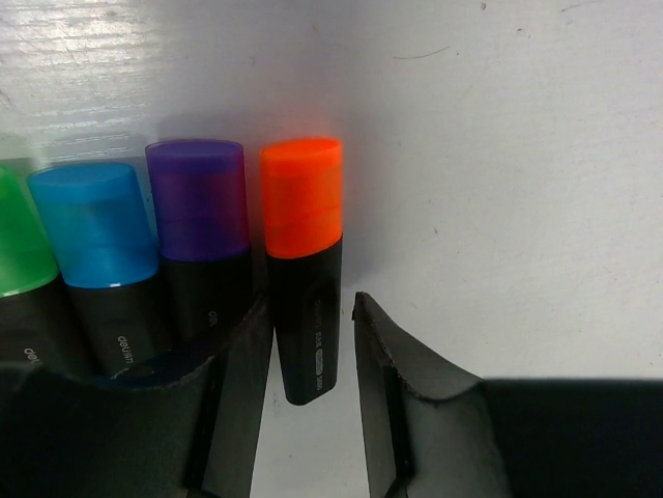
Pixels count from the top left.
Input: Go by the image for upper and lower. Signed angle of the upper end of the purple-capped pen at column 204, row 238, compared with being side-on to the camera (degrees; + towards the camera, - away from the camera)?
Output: 27
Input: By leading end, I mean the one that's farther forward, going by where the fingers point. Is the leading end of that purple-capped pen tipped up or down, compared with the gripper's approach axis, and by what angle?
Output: 67° up
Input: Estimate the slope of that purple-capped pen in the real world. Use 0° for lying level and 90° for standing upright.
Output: 2°
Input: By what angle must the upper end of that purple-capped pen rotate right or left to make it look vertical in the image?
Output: Turn it 7° right
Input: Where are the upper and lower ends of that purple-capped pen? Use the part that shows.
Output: column 193, row 139 and column 216, row 334
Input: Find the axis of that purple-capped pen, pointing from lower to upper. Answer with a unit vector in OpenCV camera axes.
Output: [0.04, -0.89, -0.46]
